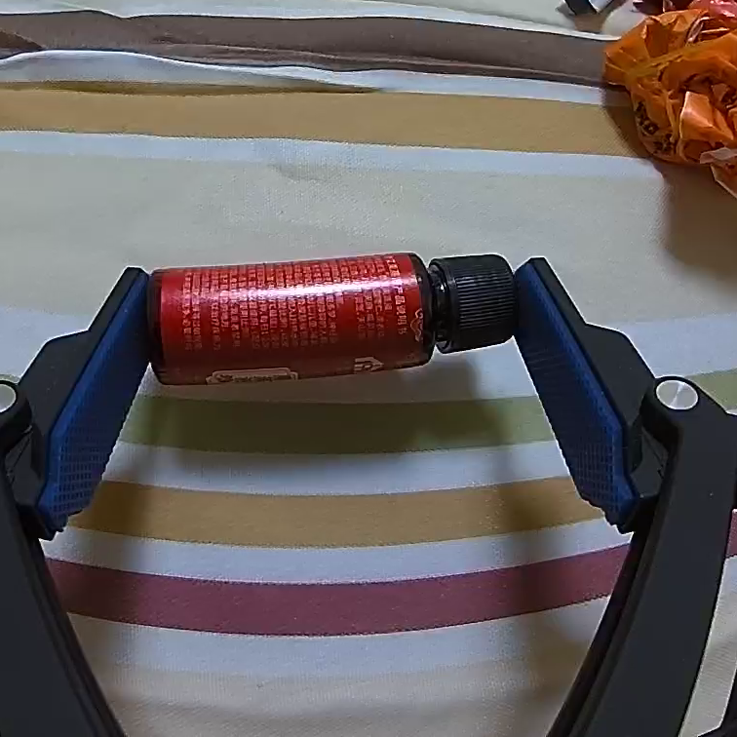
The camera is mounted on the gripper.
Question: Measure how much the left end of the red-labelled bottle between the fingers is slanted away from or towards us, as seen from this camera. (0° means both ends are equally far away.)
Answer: Towards us by 5°

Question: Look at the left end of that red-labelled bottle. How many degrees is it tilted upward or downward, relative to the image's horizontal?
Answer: Downward by 5°

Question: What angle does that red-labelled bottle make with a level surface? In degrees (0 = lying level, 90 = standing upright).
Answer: 2°

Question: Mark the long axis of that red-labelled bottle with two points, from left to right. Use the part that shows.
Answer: (148, 329) and (515, 298)

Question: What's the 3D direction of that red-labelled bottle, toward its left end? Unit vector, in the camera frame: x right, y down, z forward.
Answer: [-0.99, 0.11, -0.13]

